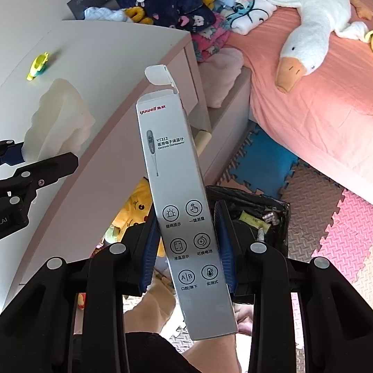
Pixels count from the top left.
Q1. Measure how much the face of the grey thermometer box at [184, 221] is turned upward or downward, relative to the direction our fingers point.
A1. 31° up

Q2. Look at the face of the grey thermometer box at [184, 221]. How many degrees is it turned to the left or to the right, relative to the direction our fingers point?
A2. 2° left

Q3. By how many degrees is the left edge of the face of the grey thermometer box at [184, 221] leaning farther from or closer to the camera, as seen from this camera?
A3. 3° farther

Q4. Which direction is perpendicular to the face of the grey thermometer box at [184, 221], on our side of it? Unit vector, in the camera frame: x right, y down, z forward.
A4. (-0.04, -0.13, -0.99)

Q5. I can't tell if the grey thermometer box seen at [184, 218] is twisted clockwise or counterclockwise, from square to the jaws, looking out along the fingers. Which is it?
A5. CCW

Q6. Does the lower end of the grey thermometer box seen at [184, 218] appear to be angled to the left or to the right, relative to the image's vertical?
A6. right

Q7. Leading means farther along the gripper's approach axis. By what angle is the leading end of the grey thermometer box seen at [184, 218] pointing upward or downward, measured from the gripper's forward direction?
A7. 59° up

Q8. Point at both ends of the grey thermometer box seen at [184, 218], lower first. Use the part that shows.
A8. [216, 342] and [156, 90]

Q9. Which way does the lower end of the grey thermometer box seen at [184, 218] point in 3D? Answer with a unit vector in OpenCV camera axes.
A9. (0.23, 0.96, -0.14)

